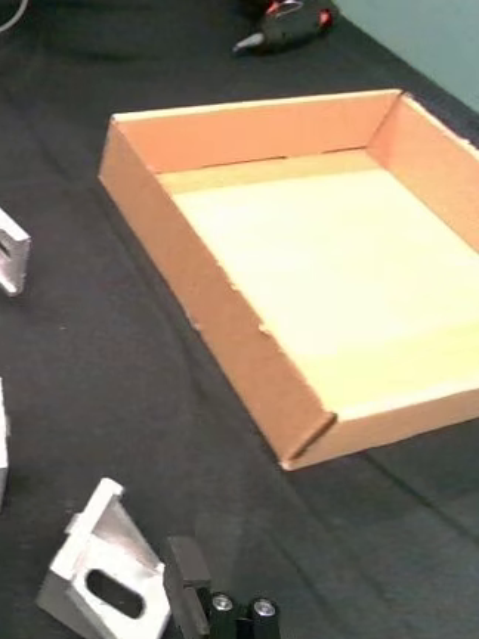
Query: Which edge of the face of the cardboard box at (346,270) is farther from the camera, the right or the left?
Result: Right
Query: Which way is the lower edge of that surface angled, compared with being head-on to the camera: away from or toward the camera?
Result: Toward
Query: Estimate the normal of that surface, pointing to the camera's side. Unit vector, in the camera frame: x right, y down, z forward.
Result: [0.38, -0.63, -0.68]
